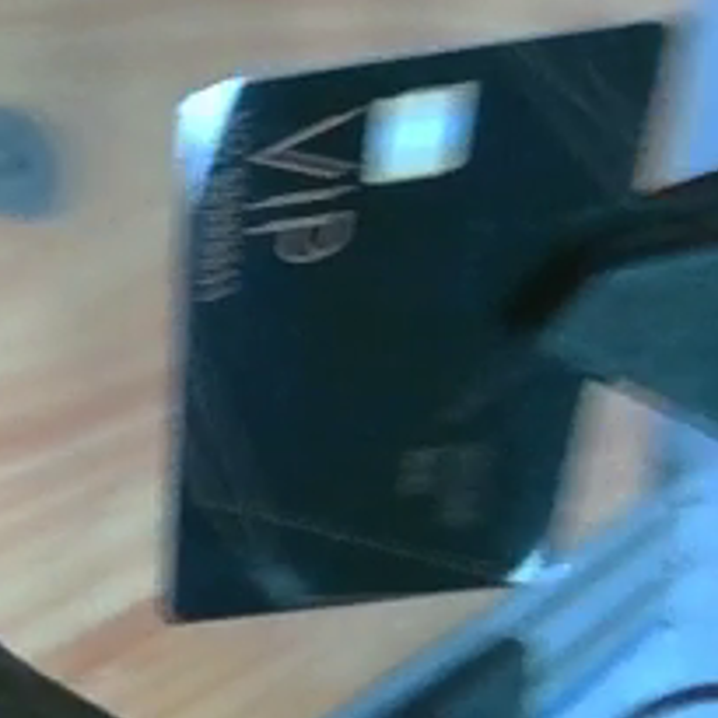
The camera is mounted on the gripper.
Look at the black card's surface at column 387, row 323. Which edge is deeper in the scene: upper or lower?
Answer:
lower
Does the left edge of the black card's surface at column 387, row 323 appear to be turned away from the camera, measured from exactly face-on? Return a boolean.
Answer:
false
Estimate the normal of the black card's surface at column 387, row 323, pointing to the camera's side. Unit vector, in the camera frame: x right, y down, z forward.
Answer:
[0.38, 0.51, -0.77]
